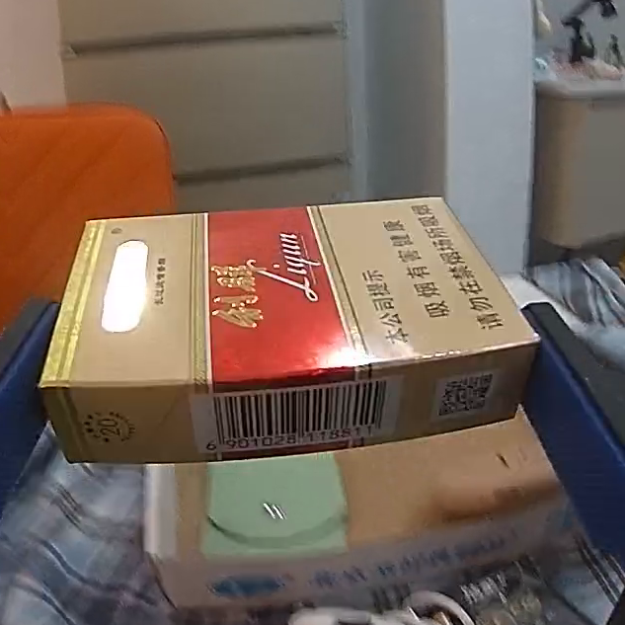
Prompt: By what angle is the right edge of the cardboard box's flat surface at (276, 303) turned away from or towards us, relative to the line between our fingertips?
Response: towards by 1 degree

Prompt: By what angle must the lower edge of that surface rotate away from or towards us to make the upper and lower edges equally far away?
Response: turn it away from us by 51 degrees

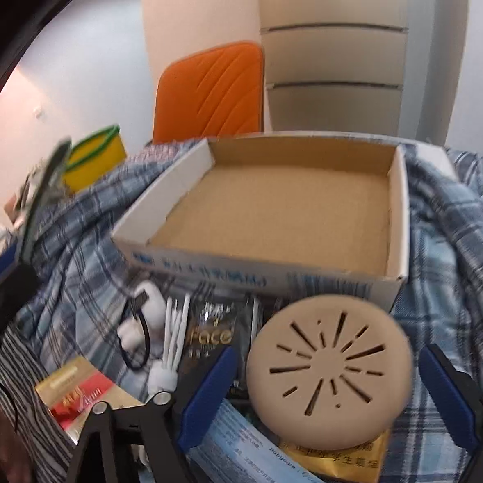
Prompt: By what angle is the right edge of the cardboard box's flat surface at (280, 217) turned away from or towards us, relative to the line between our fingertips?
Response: 0 degrees

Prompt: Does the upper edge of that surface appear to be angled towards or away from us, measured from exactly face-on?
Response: away

